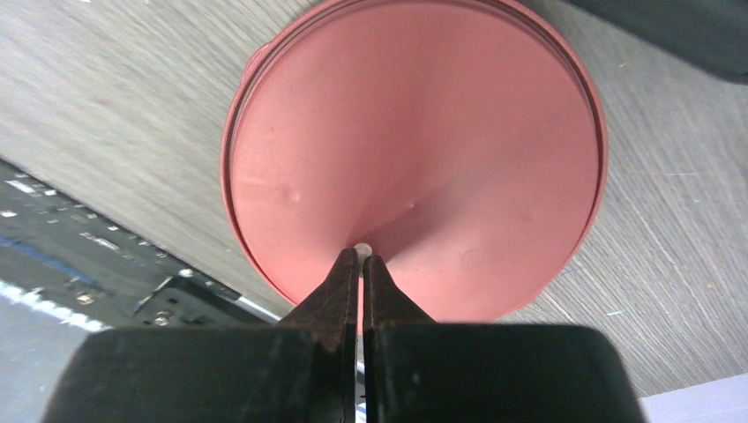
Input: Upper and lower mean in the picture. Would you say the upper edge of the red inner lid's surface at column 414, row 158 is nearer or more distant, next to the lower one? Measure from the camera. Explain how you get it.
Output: Normal (right, down, forward): x=-0.02, y=0.44, z=-0.90
Result: nearer
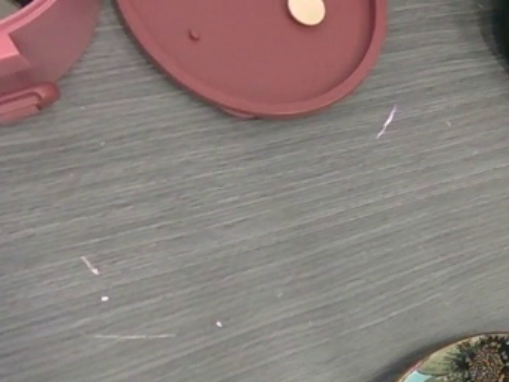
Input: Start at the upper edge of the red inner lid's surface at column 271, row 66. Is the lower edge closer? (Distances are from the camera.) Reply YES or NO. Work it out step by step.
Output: Normal (right, down, forward): x=0.09, y=-0.36, z=-0.93
Result: YES
